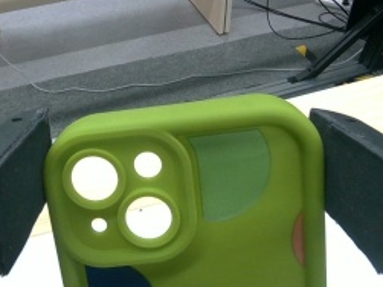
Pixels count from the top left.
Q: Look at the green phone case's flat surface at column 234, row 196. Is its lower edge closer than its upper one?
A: No.
